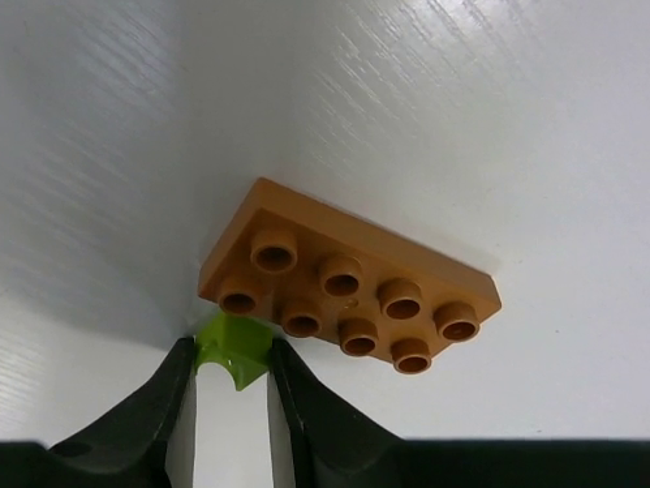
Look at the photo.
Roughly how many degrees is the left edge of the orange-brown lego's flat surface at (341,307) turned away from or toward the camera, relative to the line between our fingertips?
2° away from the camera.

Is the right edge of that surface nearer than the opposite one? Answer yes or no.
No.

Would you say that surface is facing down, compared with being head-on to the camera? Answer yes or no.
Yes.

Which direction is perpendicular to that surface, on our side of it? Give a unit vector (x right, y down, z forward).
x=0.08, y=0.68, z=-0.73

